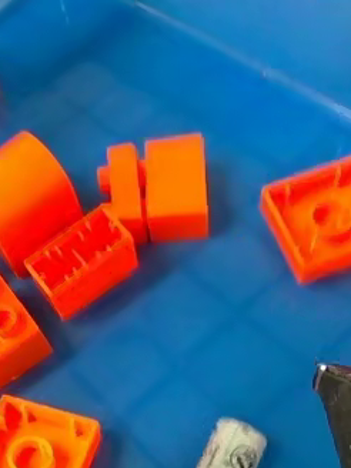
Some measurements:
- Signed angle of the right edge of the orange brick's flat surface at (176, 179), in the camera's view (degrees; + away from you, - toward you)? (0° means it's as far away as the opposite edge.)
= 0
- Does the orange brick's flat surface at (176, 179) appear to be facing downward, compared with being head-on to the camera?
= no
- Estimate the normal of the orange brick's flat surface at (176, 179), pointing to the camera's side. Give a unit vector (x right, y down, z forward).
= x=0.01, y=-0.53, z=-0.85
